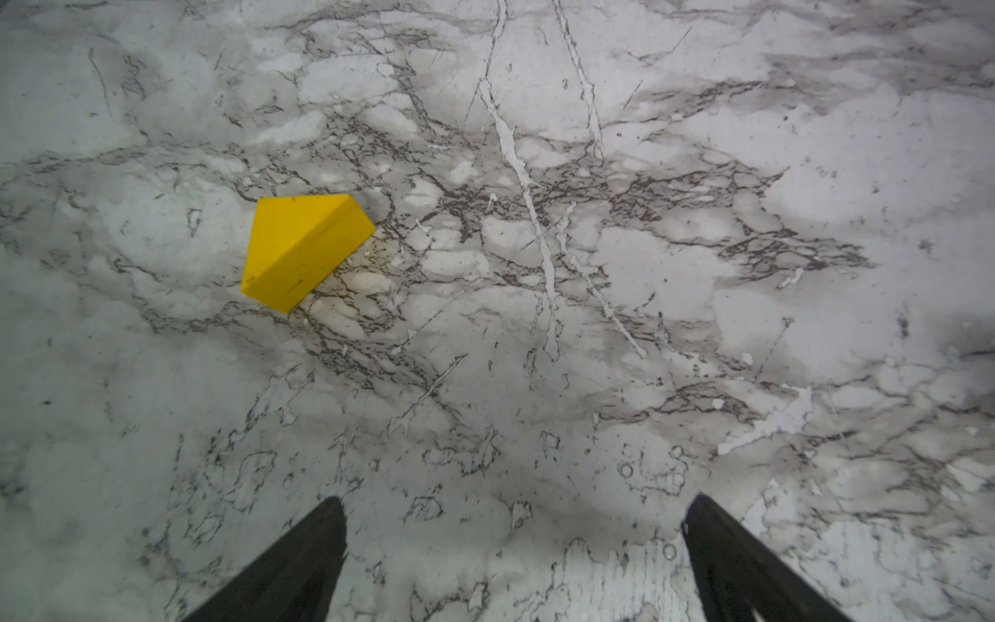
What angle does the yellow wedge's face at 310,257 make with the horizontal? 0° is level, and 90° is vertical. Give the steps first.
Normal (right, down, forward): x=0.71, y=0.65, z=-0.28
Up: x=-0.09, y=-0.30, z=-0.95
Result: 89°

